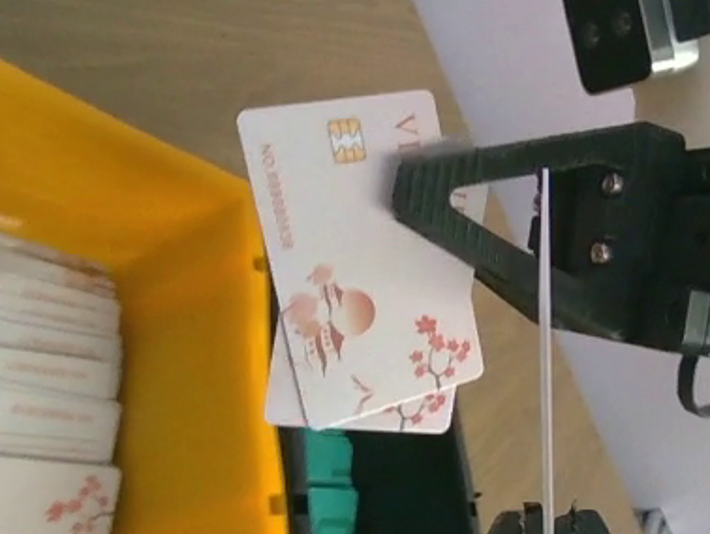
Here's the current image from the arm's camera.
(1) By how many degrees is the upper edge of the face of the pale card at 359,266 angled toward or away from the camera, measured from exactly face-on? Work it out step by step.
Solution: Normal (right, down, forward): x=0.24, y=0.05, z=-0.97
Result: toward the camera by 3°
